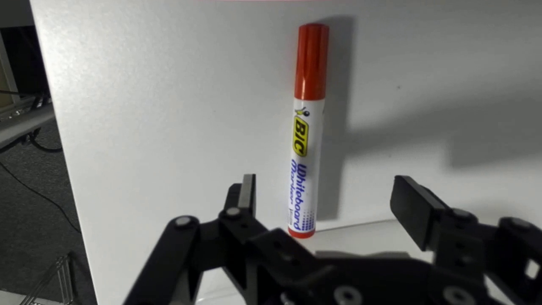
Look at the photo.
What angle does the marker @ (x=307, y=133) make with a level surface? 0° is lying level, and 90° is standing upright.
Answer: 3 degrees
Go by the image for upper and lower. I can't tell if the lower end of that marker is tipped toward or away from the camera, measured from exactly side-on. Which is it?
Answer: away from the camera
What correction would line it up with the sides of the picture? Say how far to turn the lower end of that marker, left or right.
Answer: turn it right by 4 degrees
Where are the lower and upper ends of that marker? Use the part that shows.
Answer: (x=300, y=238) and (x=314, y=24)
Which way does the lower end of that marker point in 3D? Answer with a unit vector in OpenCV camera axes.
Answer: (-0.01, 0.91, 0.43)
